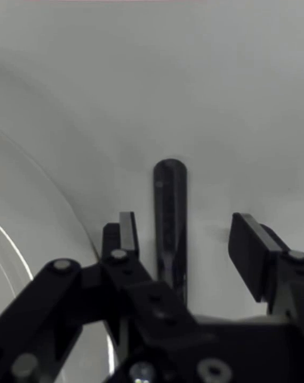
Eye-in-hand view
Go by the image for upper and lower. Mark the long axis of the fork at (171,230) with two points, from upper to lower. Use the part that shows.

(167,158) and (175,304)

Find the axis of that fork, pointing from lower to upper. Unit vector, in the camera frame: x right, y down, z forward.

[-0.05, -1.00, 0.02]

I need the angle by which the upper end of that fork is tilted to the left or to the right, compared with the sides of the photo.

To the left by 3°

